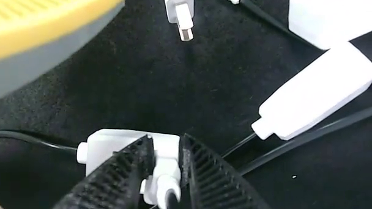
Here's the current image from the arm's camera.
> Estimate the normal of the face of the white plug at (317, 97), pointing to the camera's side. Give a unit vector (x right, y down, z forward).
x=-0.30, y=-0.05, z=-0.95
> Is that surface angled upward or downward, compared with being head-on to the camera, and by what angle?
4 degrees upward.
